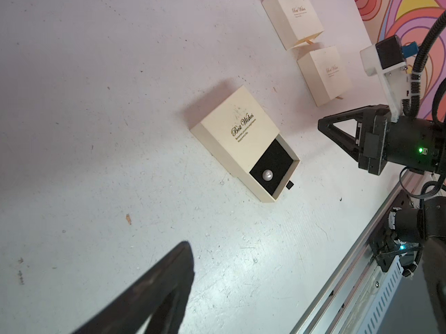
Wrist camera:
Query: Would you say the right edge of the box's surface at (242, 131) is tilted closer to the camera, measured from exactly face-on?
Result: No
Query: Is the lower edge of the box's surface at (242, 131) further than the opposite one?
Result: No
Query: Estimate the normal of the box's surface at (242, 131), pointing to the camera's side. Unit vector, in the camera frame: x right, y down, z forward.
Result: x=0.38, y=-0.12, z=-0.92
